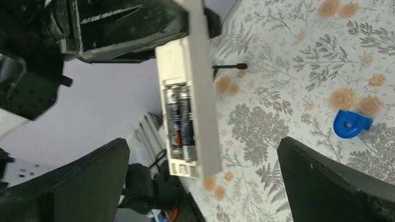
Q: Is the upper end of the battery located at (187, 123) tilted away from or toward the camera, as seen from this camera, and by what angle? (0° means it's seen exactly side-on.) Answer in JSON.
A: {"direction": "toward", "degrees": 6}
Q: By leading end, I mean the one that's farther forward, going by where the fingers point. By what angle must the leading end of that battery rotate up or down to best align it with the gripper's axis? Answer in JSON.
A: {"turn": "down", "degrees": 44}
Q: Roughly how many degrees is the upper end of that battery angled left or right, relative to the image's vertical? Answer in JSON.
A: {"direction": "left", "degrees": 6}
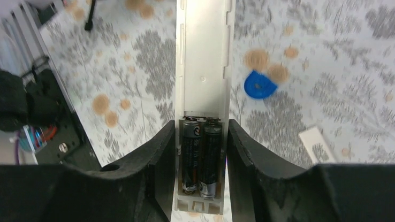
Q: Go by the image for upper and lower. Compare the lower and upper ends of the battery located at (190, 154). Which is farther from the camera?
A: Lower.
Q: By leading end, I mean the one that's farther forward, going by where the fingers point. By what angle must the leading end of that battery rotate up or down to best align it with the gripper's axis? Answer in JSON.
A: {"turn": "down", "degrees": 50}
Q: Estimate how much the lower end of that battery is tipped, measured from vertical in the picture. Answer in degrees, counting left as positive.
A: 2
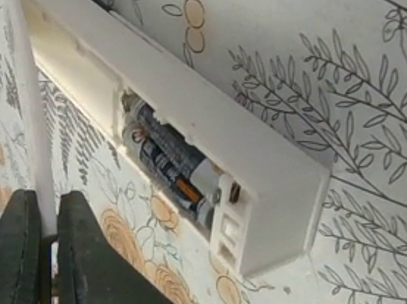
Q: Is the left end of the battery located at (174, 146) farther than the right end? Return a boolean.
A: True
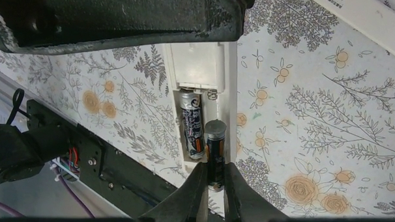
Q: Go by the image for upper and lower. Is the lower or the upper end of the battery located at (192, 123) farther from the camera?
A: Lower.
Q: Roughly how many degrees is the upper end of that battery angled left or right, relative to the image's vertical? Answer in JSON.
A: {"direction": "left", "degrees": 5}
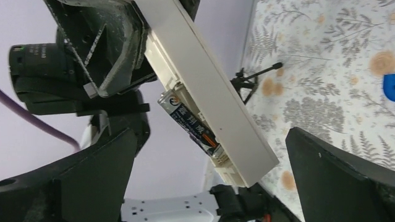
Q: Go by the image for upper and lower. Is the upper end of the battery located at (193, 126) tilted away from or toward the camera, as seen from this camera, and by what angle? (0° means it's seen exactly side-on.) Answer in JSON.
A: {"direction": "toward", "degrees": 6}
